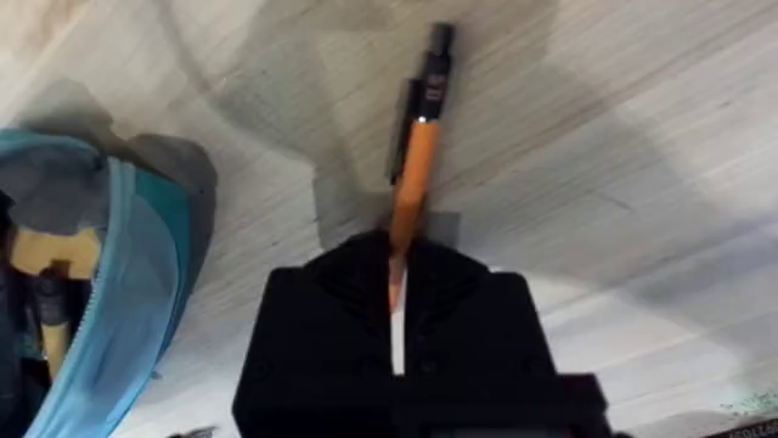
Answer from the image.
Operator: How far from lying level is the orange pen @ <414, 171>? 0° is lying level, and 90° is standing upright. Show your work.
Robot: Ends: lower <388, 310>; upper <441, 22>
Axis, upper to lower (right, down, forward): [-0.14, 0.85, 0.50]
Up: [-0.05, 0.58, -0.82]
Result: 5°
